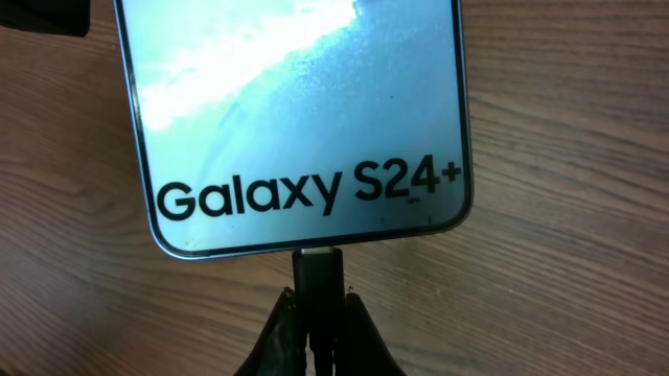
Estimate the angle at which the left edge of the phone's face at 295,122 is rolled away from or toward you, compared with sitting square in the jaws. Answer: 2 degrees toward me
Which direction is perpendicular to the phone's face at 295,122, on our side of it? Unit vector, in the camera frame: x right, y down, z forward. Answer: x=0.04, y=0.12, z=-0.99
